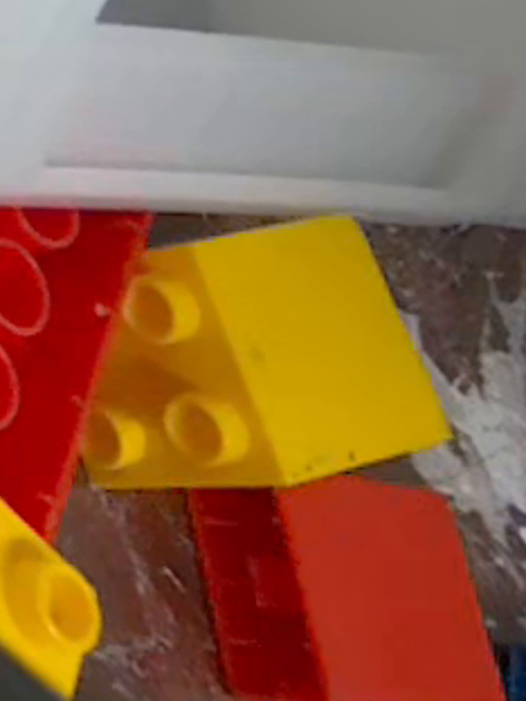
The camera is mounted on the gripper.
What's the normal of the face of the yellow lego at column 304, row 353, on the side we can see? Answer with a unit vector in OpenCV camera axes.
x=0.80, y=-0.18, z=-0.57
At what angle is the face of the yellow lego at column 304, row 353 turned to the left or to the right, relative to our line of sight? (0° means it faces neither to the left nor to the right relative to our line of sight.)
right by 55°
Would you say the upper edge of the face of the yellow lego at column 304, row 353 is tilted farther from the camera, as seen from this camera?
yes
